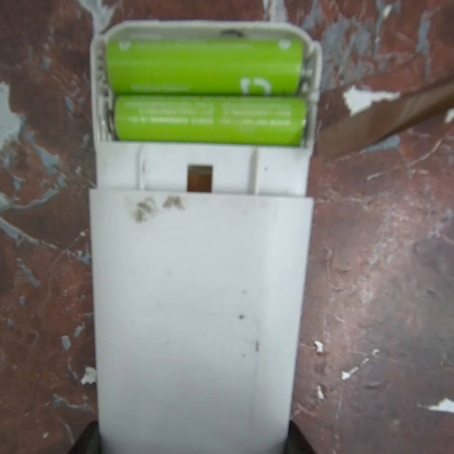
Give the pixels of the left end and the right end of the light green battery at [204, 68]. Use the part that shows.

[107, 70] and [303, 67]

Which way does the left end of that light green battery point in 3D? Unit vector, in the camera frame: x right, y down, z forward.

[-1.00, -0.02, -0.04]

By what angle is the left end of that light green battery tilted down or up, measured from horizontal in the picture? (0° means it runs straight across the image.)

1° down

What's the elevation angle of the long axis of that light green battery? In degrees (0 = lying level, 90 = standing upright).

0°

